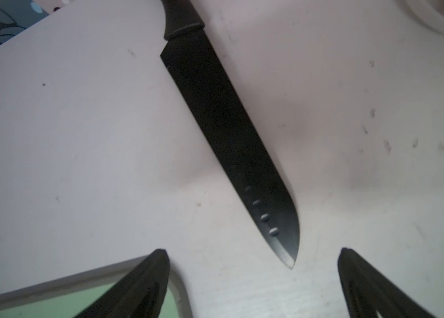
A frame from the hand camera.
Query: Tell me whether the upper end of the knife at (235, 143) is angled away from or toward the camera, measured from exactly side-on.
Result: Away from the camera.
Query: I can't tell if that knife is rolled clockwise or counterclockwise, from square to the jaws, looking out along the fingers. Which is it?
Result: Counterclockwise.
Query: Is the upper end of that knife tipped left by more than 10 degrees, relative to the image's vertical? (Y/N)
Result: Y
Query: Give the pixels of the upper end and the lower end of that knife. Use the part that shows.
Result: (159, 1) and (300, 263)
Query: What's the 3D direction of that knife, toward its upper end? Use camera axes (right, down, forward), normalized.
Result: x=-0.48, y=-0.86, z=0.14
